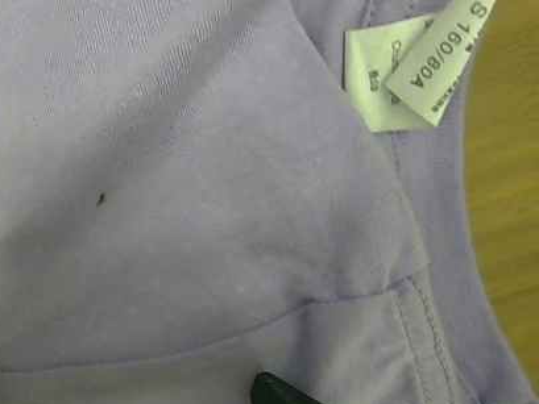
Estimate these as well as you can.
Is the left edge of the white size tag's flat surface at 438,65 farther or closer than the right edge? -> closer
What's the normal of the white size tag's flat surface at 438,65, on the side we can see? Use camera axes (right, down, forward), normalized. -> [0.19, 0.11, -0.98]
